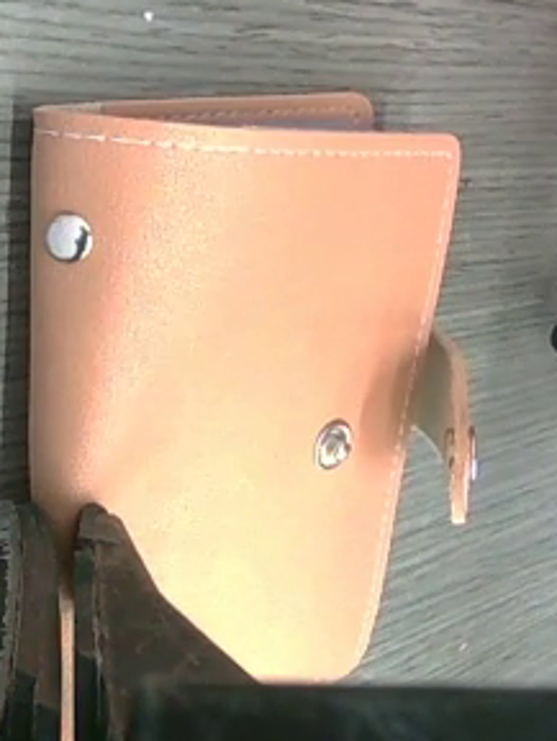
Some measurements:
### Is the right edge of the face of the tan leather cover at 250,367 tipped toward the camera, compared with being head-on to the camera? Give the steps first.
Normal (right, down, forward): x=0.66, y=0.28, z=-0.70
Result: No.

